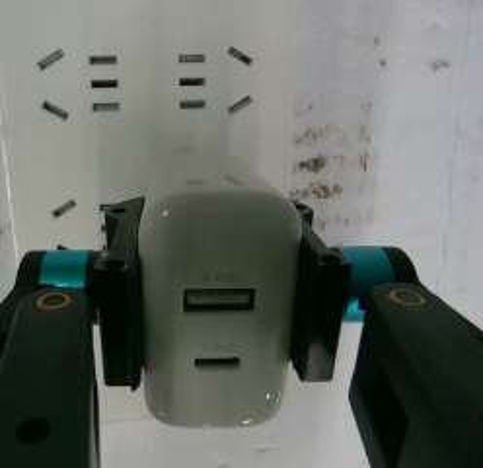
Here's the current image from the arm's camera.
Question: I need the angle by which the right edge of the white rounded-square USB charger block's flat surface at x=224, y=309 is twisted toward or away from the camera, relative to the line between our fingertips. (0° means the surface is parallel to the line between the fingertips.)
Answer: away from the camera by 3°

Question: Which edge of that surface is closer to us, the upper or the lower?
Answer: the upper edge

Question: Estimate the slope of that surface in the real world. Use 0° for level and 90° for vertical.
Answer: 5°

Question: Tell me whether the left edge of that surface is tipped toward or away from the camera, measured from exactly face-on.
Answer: toward the camera

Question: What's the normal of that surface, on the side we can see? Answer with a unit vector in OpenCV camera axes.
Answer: (0.23, 0.31, -0.92)

